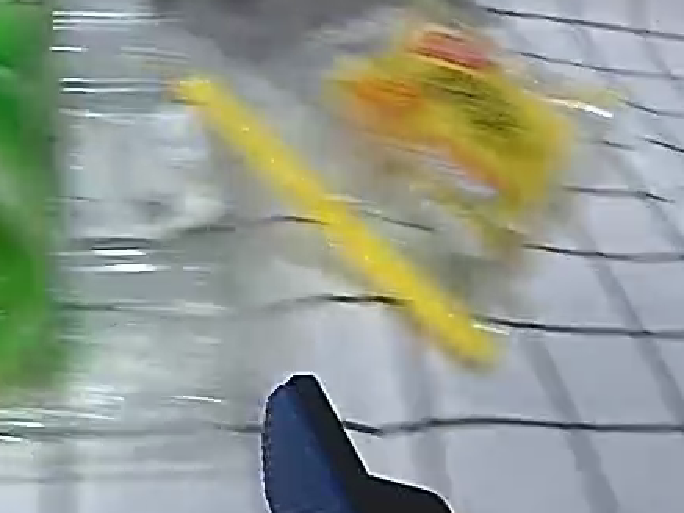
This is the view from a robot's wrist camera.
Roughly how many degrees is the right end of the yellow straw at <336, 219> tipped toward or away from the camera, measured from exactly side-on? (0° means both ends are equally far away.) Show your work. Ends: right <488, 366>; left <180, 75>
Axis, left to right (right, down, forward): (0.73, 0.68, 0.02)
Result: 0 degrees
